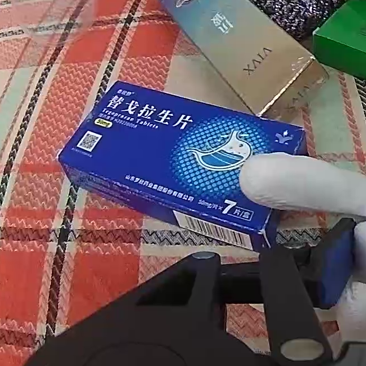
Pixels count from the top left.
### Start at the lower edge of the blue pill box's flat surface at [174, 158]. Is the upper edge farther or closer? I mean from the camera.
farther

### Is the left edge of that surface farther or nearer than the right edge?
farther

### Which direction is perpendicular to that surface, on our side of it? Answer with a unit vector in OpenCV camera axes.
(-0.23, -0.58, -0.78)

